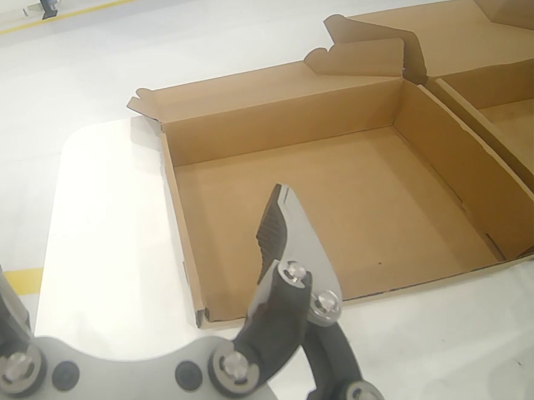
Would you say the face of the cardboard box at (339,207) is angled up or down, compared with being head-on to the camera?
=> up
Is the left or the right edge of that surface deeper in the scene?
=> the right edge
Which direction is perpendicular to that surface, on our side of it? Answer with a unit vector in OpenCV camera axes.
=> x=0.15, y=-0.57, z=-0.81
